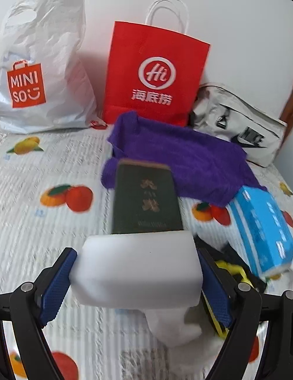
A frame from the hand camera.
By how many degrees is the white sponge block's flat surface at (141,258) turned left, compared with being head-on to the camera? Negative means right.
2
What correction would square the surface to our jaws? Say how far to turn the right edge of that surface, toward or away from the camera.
turn it away from the camera by 4°
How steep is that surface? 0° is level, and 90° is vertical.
22°
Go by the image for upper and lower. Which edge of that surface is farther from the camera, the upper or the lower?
the upper edge
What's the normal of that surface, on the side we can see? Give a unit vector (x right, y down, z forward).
(-0.02, -0.87, -0.49)
